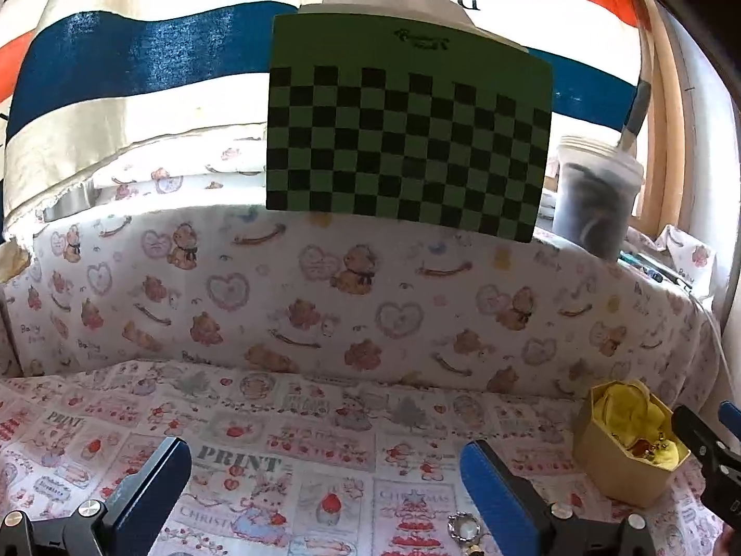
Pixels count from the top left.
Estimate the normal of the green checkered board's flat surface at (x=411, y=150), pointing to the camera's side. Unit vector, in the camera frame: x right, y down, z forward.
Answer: [0.03, 0.39, -0.92]
